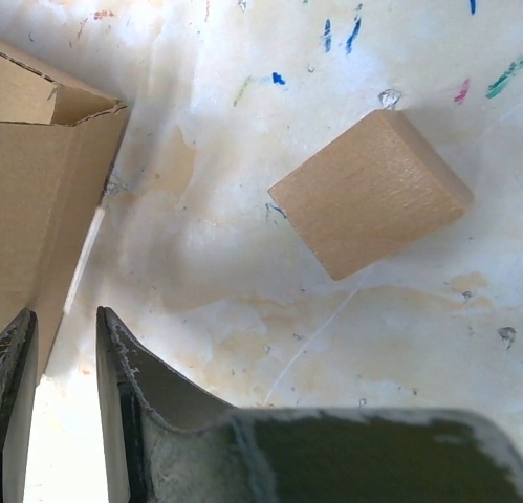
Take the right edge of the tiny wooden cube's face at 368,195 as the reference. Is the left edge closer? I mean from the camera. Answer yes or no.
no
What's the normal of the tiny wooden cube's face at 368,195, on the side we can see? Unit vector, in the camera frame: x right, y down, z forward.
[-0.36, 0.21, -0.91]
